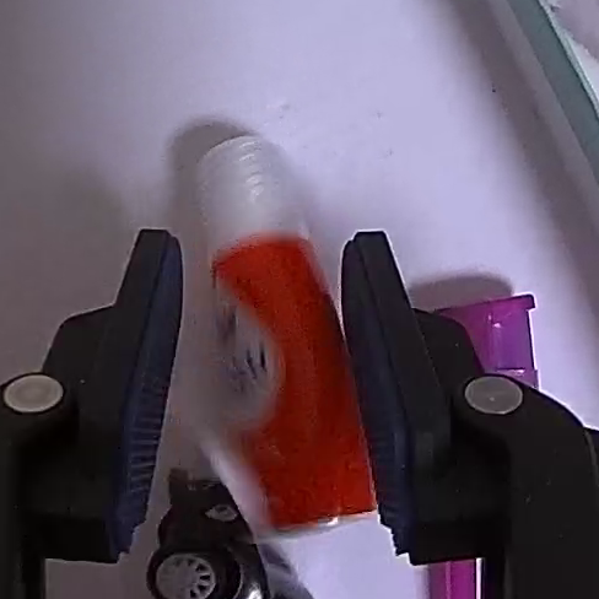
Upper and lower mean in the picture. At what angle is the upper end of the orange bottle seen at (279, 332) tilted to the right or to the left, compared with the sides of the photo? 13° left.
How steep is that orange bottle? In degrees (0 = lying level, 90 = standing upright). 22°.
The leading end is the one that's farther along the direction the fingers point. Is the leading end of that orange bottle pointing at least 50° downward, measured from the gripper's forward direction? No.
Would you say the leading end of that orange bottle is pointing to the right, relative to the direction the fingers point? No.
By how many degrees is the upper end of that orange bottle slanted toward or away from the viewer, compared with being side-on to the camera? 24° away.
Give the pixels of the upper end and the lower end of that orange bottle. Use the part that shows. (236, 138) and (323, 523)
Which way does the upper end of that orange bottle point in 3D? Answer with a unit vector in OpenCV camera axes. (-0.22, -0.89, 0.41)
